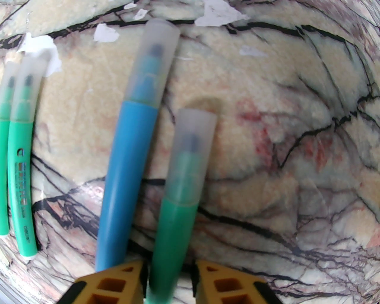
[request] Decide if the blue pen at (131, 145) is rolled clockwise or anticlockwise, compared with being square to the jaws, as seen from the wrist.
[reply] Clockwise
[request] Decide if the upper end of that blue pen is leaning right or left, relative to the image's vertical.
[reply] Right
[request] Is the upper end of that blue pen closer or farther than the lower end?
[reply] Closer
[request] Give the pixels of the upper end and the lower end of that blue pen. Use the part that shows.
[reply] (166, 20) and (109, 273)
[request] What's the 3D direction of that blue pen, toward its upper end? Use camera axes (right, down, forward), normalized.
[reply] (0.25, -0.97, -0.08)
